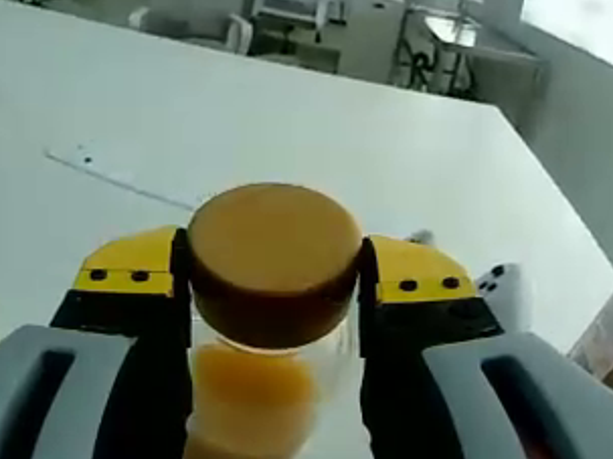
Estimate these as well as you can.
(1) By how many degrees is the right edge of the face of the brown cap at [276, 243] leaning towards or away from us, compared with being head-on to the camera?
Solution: 4° away from us
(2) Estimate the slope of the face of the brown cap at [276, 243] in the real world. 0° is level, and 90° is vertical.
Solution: 17°
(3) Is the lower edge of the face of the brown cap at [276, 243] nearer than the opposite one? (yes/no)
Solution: yes
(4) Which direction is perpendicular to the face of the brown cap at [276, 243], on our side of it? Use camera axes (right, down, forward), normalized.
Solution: (0.10, -0.57, -0.82)
